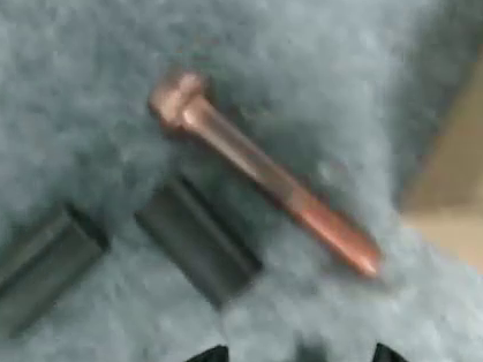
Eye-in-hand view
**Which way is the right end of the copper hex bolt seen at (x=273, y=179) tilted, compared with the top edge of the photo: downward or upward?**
Downward

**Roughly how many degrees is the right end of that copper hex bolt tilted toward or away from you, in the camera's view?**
2° away from me

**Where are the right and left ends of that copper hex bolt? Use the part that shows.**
(x=380, y=269) and (x=158, y=83)

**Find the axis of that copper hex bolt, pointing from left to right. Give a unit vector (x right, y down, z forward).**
x=0.77, y=0.63, z=-0.01

